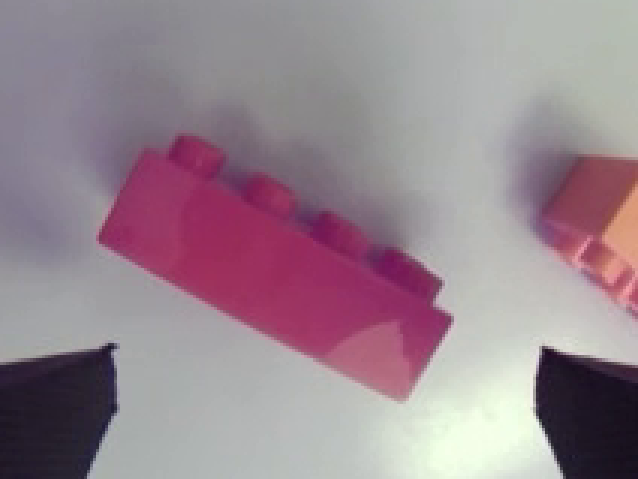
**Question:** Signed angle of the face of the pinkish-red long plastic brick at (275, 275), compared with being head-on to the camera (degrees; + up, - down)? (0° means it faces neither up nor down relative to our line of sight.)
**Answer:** -11

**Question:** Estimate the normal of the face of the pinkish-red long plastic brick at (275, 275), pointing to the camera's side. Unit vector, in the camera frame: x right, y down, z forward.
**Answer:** x=0.08, y=0.14, z=-0.99

